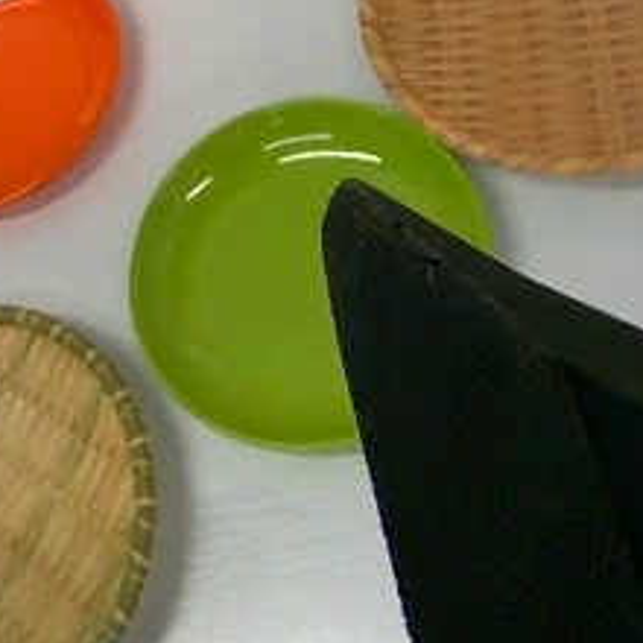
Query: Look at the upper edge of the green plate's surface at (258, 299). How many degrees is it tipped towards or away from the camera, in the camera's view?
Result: 18° away from the camera
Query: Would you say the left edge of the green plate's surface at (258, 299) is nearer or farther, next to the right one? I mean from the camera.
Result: Farther
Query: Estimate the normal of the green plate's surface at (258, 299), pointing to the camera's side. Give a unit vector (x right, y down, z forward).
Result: [-0.22, -0.27, -0.94]
